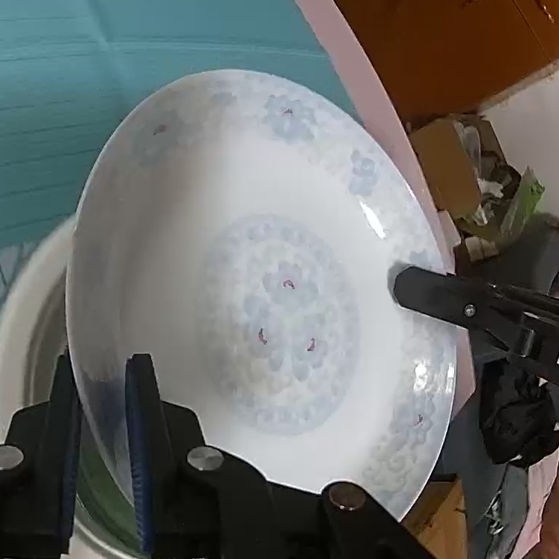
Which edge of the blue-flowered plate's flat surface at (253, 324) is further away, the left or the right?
right
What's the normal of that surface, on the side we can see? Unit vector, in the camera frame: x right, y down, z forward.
(0.63, -0.14, -0.76)
